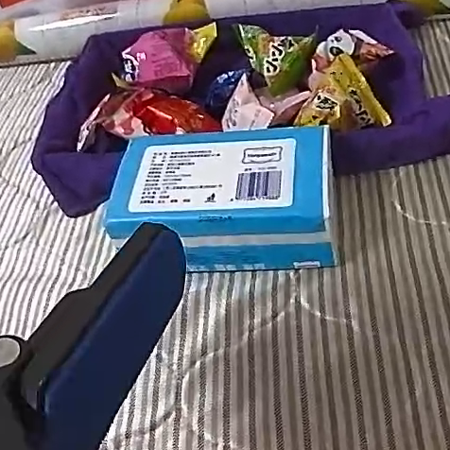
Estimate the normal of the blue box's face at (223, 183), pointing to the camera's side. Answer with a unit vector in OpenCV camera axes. [-0.24, -0.62, -0.75]
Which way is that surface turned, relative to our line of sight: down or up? up
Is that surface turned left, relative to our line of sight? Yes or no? yes
